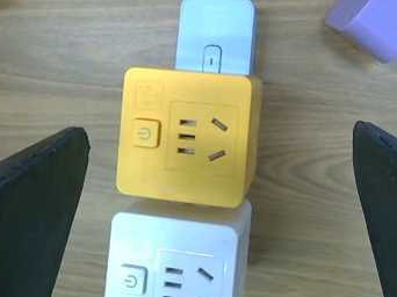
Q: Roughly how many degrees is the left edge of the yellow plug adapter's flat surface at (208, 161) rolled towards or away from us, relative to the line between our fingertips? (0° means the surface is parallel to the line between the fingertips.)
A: Away by 7°
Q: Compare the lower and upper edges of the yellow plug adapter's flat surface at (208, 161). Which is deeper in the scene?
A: Lower
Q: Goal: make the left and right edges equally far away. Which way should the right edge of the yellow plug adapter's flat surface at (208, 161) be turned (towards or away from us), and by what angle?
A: Turn it away from us by 10°
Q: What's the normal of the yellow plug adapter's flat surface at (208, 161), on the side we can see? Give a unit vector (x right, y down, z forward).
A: (-0.20, 0.14, -0.97)
